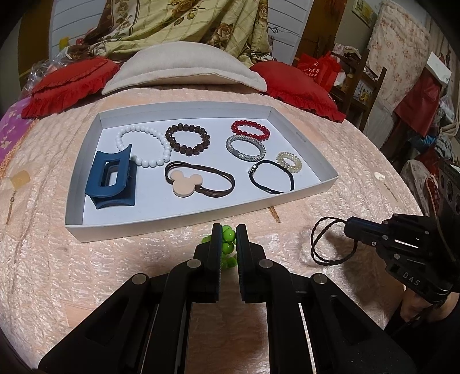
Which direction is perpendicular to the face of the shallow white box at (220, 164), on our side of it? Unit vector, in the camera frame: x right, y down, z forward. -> (0.22, -0.63, -0.74)
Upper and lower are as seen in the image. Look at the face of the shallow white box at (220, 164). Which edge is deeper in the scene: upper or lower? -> the upper edge
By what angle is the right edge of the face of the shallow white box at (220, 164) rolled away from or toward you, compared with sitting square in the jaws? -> away from me by 11°
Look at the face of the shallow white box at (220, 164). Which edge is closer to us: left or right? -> the left edge
